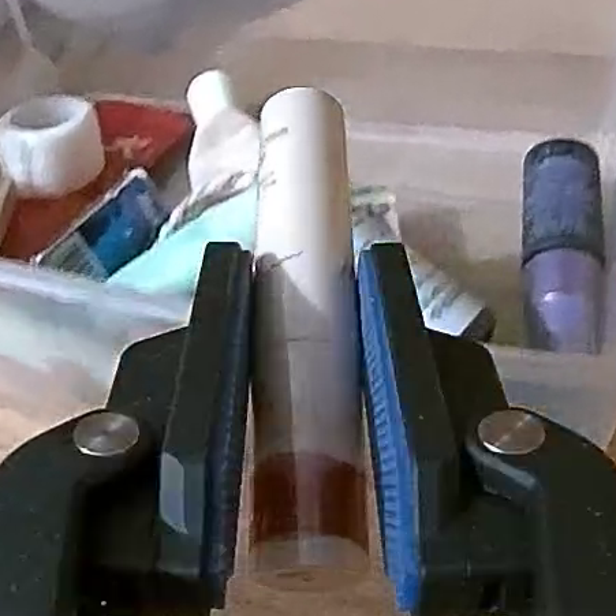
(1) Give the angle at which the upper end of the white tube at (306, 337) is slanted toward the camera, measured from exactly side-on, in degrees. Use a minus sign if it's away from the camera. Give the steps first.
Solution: Ends: upper (305, 88); lower (306, 583)
Axis, lower to upper (right, down, forward): (0.00, -0.85, 0.53)
Result: -33
